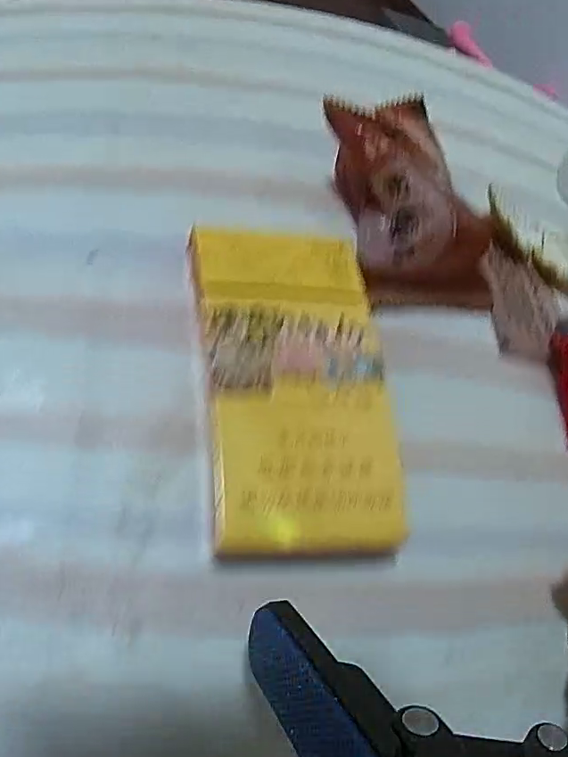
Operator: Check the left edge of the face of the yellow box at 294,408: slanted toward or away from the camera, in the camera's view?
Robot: Toward the camera.
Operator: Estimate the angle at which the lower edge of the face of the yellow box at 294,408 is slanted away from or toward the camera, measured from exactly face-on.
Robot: Toward the camera by 24°.
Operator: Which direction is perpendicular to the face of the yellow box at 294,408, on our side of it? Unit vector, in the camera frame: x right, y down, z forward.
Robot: x=0.26, y=-0.44, z=-0.86
